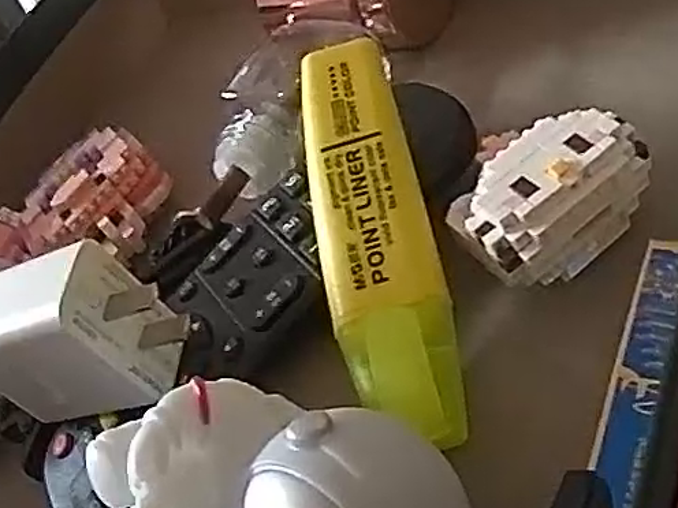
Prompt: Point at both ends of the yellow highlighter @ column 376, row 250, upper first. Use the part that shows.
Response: column 341, row 42 and column 425, row 455

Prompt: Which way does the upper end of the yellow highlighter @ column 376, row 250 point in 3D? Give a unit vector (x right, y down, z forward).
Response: x=-0.17, y=-0.87, z=0.46

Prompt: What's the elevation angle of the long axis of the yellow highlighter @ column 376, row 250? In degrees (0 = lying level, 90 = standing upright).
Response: 17 deg

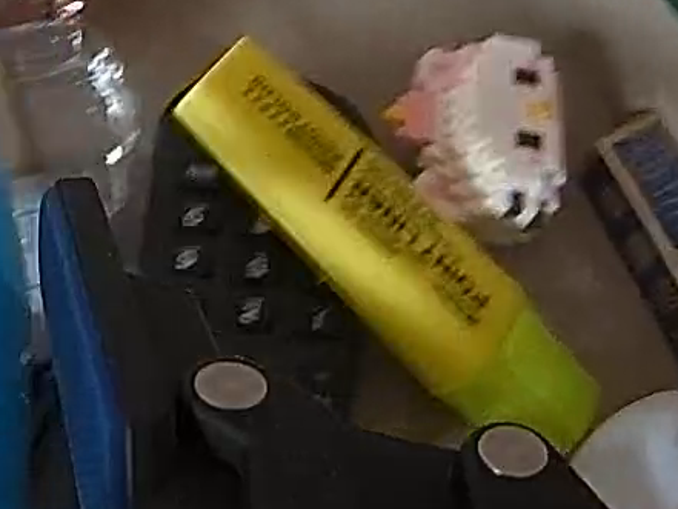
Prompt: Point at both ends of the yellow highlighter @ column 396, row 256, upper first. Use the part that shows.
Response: column 208, row 68 and column 574, row 446

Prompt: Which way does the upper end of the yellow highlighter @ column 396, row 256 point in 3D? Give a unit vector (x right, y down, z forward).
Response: x=-0.70, y=-0.70, z=-0.16

